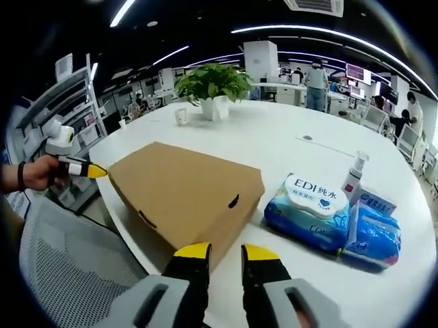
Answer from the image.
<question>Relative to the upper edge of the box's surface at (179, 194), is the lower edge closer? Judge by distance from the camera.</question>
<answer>yes</answer>
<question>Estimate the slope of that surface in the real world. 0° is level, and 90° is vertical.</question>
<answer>1 degree</answer>
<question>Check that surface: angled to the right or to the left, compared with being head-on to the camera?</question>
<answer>left</answer>
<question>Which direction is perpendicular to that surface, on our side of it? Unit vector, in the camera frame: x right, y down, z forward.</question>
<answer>x=-0.13, y=-0.83, z=-0.55</answer>
